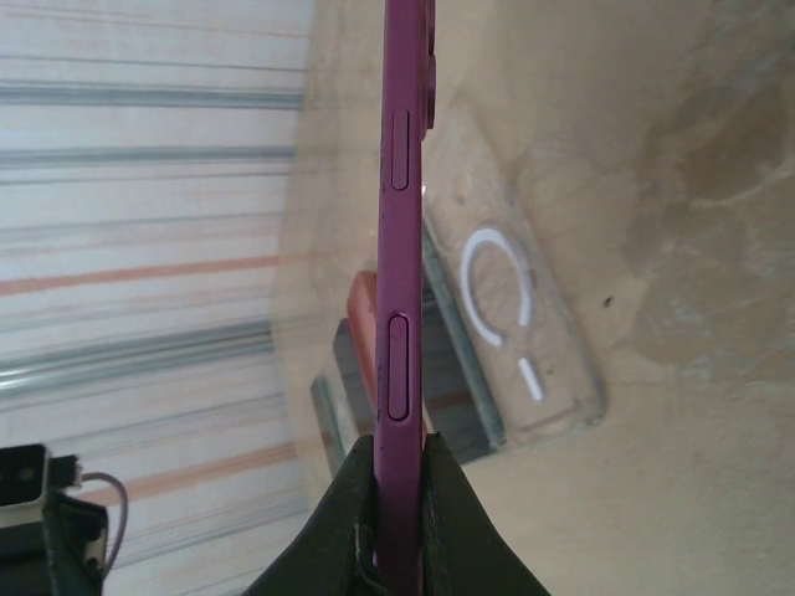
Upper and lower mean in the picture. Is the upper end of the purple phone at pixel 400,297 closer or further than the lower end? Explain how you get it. Ends: upper 406,0; lower 394,595
Axis, lower to upper (right, down, forward): [0.02, -0.97, 0.25]
Result: Further
